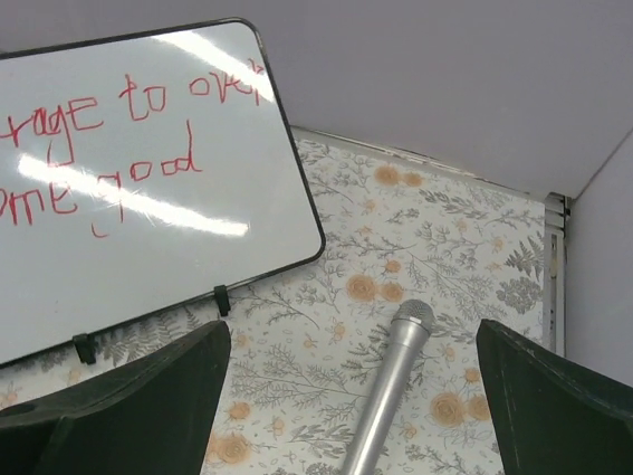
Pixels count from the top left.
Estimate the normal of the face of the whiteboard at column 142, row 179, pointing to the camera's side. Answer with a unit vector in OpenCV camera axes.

[0.24, -0.05, -0.97]

